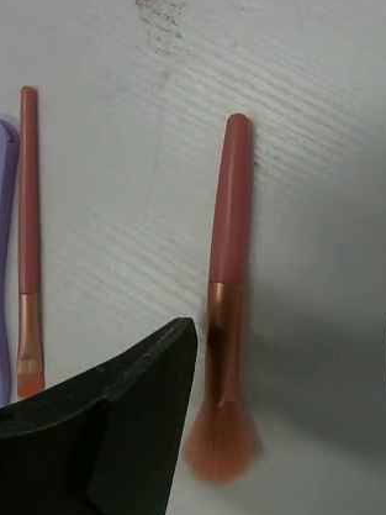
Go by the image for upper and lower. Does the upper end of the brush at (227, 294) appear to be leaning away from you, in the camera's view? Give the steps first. Ends: upper (239, 114); lower (215, 484)
Axis, lower to upper (right, down, forward): [0.05, -0.98, -0.18]
Result: no
